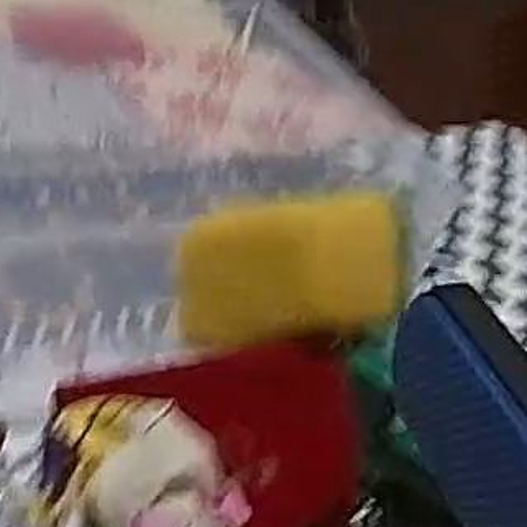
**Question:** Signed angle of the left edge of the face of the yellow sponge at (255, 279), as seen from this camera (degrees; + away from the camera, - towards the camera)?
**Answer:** 36

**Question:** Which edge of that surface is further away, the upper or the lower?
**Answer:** lower

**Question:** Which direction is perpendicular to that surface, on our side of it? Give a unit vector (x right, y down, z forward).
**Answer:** [-0.58, 0.11, -0.81]

